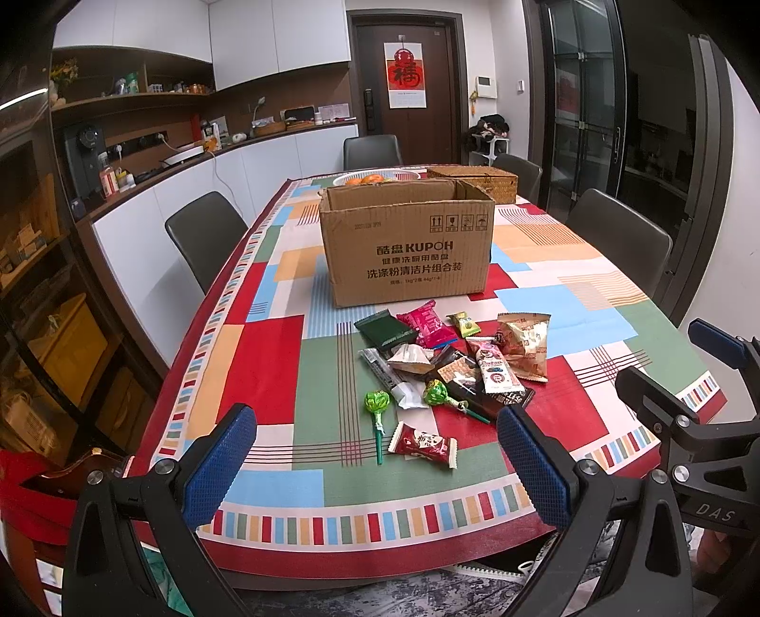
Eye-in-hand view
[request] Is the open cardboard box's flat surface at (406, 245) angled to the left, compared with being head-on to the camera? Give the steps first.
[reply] Normal (right, down, forward): (0.09, 0.61, -0.79)
Result: no
